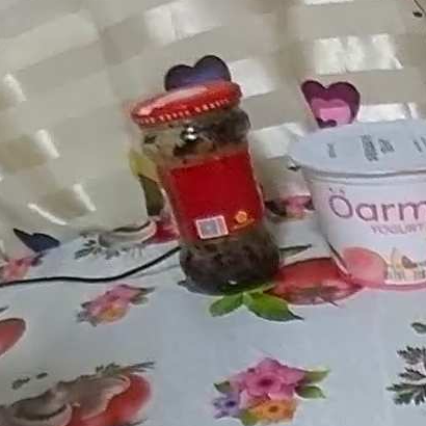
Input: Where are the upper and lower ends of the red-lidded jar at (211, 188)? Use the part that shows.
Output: (181, 88) and (239, 290)
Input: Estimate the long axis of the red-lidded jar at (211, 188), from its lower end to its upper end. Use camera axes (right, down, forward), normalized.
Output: [-0.25, -0.90, -0.36]
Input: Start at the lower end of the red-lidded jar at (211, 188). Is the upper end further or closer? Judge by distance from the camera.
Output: closer
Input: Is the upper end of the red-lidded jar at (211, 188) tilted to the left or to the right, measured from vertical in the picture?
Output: left
